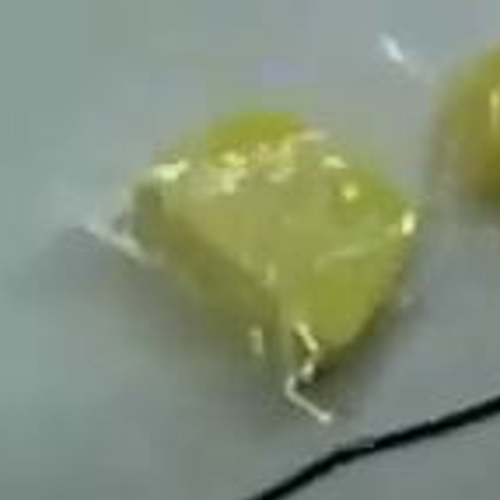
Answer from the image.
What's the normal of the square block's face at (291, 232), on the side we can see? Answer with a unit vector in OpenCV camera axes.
[0.35, -0.47, -0.81]
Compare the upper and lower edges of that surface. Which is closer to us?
lower
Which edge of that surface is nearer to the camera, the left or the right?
left
